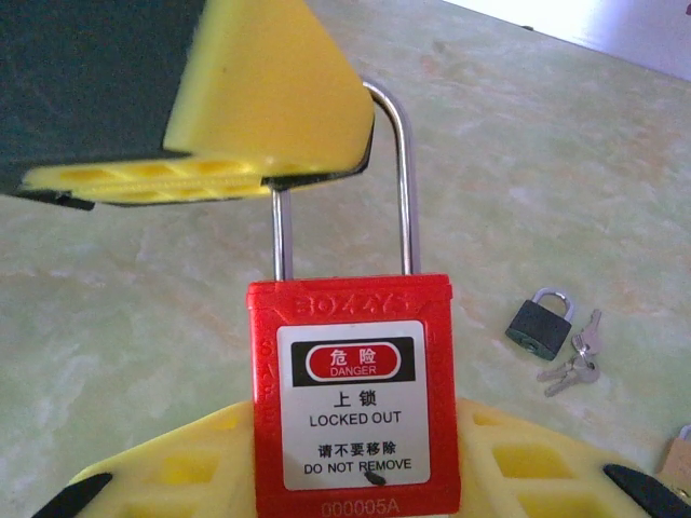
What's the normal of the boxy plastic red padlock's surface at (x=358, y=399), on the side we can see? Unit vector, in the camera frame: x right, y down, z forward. (0.04, -0.05, -1.00)
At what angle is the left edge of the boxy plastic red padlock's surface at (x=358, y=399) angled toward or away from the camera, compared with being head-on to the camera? 4 degrees toward the camera
